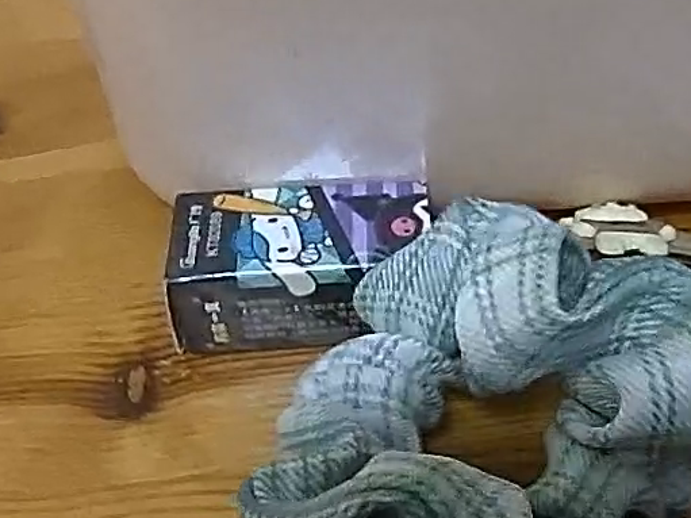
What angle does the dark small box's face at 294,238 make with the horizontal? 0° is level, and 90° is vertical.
3 degrees
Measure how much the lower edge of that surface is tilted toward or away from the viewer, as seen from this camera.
Toward by 41 degrees
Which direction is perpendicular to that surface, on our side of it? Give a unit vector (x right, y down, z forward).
[-0.07, -0.64, -0.76]
